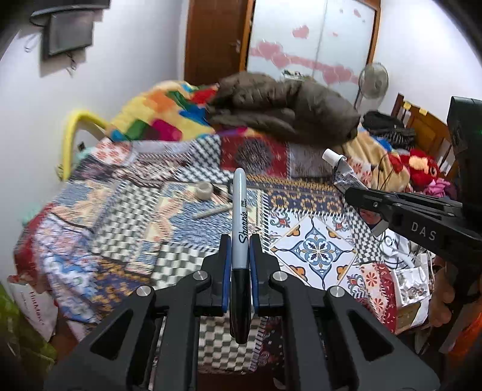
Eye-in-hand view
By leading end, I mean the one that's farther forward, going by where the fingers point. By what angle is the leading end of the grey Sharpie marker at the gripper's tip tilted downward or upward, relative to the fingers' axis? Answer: Up by 36°
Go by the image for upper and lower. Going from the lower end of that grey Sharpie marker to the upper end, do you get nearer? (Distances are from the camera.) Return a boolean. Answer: False
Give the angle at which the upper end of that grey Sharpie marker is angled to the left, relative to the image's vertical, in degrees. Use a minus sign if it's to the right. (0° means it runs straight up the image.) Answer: 1
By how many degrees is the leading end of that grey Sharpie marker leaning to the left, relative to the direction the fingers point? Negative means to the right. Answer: 1
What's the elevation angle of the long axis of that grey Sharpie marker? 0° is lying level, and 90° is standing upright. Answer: 8°
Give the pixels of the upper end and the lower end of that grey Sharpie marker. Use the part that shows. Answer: (239,168) and (241,343)
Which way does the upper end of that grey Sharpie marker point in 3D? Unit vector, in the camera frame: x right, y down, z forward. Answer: (-0.01, -0.79, 0.61)
